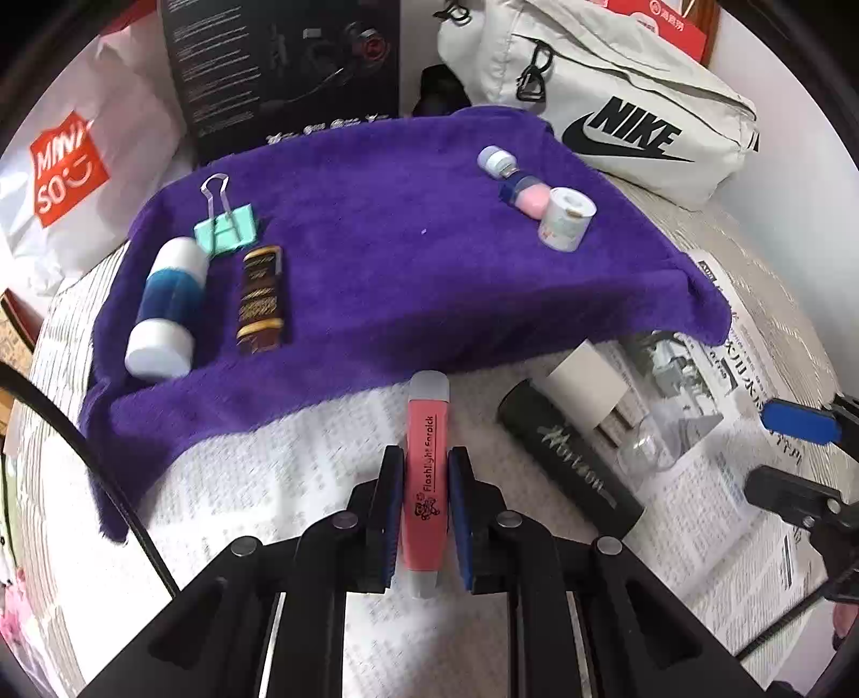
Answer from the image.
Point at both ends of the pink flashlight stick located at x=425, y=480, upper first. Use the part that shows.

x=427, y=371 and x=422, y=588

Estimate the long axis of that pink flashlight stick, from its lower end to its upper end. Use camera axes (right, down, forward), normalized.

[0.02, -0.87, 0.49]

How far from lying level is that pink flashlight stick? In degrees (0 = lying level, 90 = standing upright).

0 degrees

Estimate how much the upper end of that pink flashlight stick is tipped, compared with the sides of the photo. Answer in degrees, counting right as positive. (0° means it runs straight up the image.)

1

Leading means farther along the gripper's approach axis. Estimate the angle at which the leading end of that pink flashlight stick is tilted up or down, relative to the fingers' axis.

49 degrees up

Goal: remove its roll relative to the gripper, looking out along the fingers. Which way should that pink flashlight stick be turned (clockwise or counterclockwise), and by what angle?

turn it 2 degrees counterclockwise

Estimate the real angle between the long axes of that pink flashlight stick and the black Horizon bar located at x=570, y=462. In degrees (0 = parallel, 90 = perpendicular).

41 degrees

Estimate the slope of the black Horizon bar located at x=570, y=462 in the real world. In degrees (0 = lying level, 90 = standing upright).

0 degrees

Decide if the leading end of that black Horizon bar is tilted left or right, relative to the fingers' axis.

left

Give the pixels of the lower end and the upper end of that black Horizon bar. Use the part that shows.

x=630, y=531 and x=506, y=394

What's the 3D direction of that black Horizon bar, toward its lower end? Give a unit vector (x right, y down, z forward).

[0.65, 0.68, -0.35]

